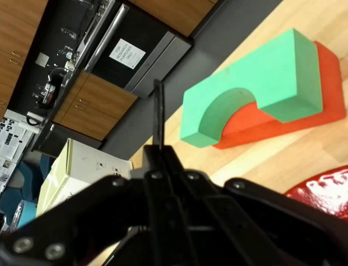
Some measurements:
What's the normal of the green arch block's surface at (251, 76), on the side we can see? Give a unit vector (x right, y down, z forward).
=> (-0.78, -0.33, -0.53)
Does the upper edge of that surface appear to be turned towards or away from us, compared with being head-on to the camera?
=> away
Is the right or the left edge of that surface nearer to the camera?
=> right
